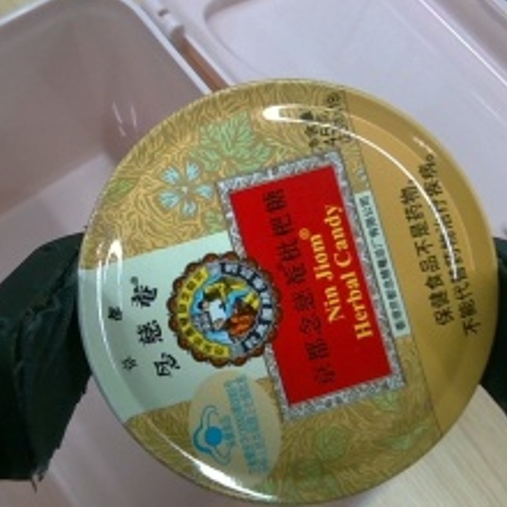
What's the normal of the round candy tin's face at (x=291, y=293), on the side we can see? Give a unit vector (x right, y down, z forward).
[0.08, 0.00, -1.00]
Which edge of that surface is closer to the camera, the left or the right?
left
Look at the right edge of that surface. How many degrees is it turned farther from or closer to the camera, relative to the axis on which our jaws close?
2 deg farther
